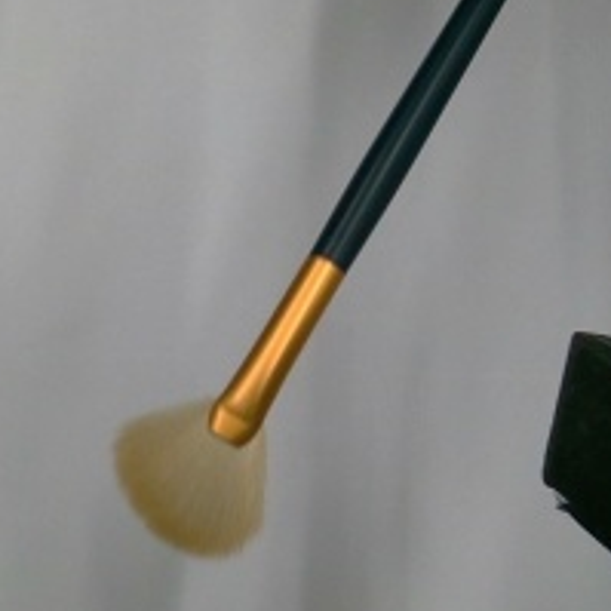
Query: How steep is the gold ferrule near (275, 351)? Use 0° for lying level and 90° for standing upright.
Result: 6°
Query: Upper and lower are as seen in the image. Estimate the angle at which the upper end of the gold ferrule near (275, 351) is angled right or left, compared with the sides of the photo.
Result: right by 31°
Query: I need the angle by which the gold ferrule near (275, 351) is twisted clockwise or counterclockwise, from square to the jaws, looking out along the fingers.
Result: clockwise by 31°
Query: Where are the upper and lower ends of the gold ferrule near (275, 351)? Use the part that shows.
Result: (329, 260) and (223, 439)
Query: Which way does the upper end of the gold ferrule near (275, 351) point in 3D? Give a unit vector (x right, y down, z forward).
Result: x=0.50, y=-0.86, z=0.12
